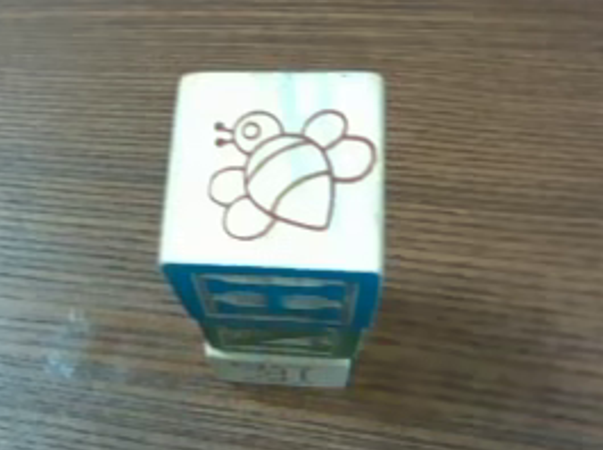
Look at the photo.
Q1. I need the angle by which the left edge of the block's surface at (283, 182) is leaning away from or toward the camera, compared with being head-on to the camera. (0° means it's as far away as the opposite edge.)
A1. 3° away from the camera

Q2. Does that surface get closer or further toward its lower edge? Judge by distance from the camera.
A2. Closer

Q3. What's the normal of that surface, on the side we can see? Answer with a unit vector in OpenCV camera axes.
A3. [-0.02, -0.34, -0.94]

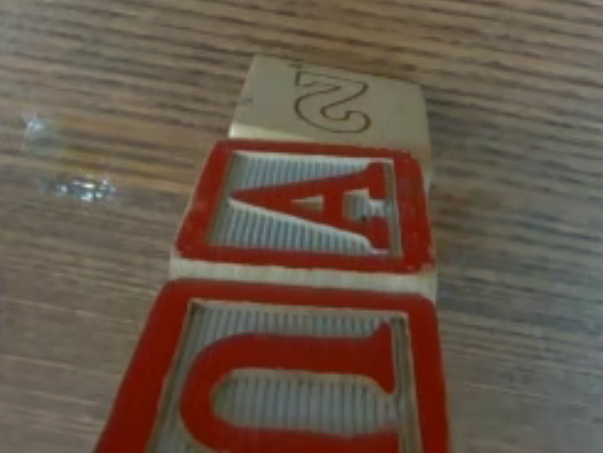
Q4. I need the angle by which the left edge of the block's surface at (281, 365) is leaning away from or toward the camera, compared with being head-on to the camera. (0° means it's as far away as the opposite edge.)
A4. 3° toward the camera

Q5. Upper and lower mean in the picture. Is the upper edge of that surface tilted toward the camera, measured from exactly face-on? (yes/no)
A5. No

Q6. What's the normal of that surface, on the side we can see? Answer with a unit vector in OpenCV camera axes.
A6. [0.05, -0.80, -0.59]

